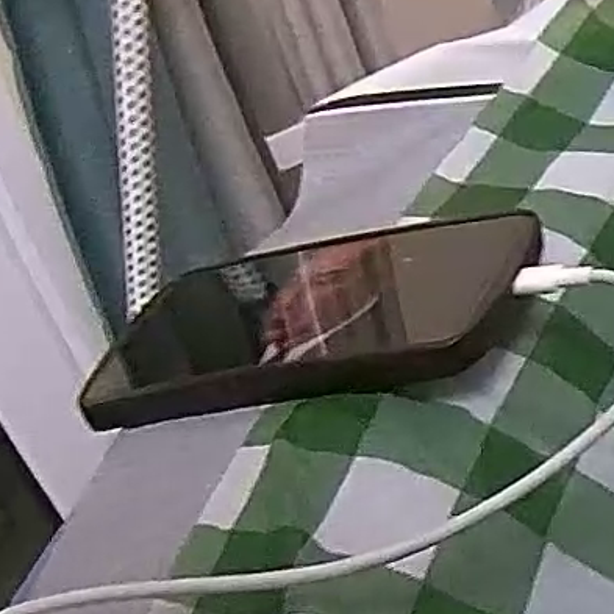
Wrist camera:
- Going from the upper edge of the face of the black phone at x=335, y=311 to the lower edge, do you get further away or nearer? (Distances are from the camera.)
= nearer
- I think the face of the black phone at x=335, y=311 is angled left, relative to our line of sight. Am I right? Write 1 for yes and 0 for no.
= 1
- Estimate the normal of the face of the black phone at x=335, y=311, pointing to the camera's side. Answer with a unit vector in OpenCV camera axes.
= [-0.37, -0.83, -0.43]
